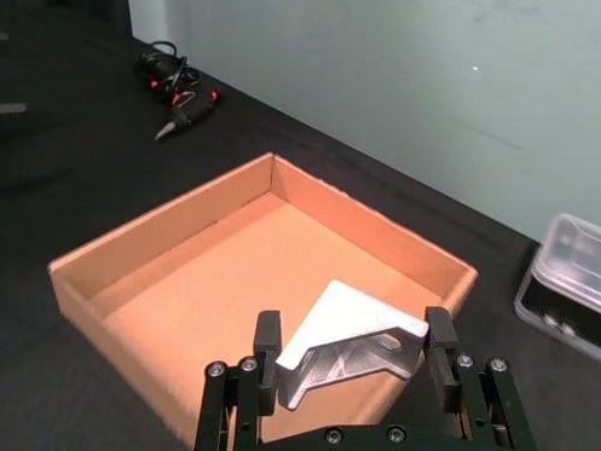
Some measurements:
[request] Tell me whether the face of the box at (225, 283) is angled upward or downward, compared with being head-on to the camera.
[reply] upward
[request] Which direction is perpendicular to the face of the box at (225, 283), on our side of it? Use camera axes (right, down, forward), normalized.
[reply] (0.12, -0.75, -0.65)
